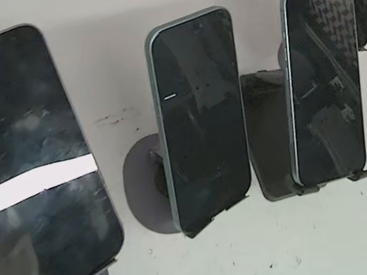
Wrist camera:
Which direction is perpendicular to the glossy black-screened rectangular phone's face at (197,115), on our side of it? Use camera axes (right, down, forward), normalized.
[0.57, 0.33, -0.75]

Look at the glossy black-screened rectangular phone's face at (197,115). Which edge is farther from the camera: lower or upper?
lower

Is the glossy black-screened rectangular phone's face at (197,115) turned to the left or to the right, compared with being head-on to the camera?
right

